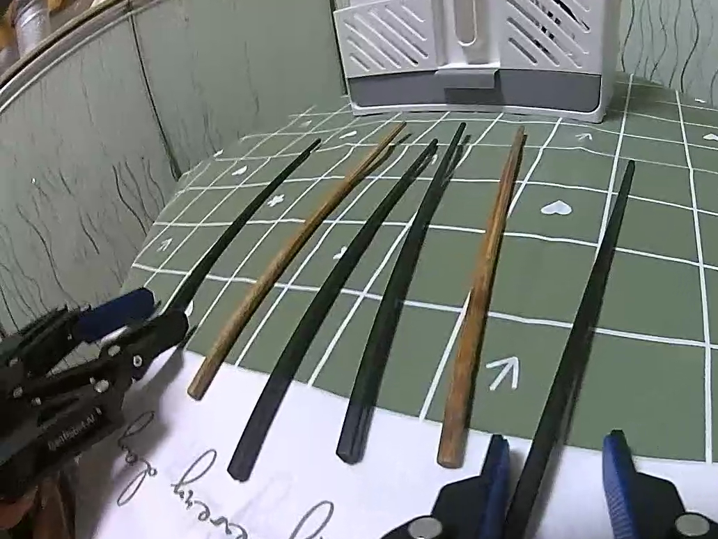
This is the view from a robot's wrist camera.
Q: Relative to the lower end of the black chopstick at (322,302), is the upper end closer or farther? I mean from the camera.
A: Farther.
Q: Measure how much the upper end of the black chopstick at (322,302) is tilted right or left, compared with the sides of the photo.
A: 31 degrees right.
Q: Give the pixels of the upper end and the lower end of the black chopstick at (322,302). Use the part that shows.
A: (437,141) and (235,479)
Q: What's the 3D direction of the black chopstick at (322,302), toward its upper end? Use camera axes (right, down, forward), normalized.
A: x=0.43, y=-0.67, z=0.60
